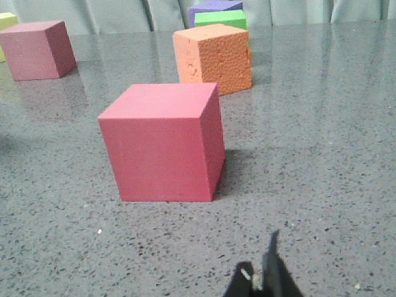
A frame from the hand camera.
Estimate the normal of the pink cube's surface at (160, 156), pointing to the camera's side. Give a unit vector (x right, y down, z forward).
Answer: x=-0.21, y=0.47, z=-0.86
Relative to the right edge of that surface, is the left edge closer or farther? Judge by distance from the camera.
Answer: Farther
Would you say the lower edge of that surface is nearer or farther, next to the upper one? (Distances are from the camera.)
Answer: Farther
